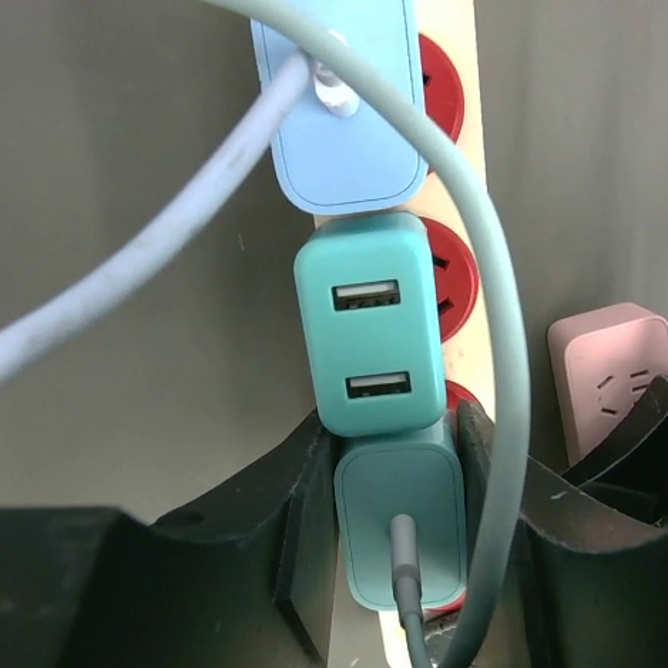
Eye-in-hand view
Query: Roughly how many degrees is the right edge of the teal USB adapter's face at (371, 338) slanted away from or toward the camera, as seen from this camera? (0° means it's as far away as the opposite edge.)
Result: Toward by 4°
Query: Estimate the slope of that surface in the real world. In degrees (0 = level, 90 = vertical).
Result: 36°
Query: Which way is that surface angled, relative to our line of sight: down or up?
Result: Down
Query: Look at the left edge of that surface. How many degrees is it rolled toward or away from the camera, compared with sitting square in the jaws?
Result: Away by 1°
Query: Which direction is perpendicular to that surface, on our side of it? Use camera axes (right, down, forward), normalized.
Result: (-0.14, 0.25, -0.96)
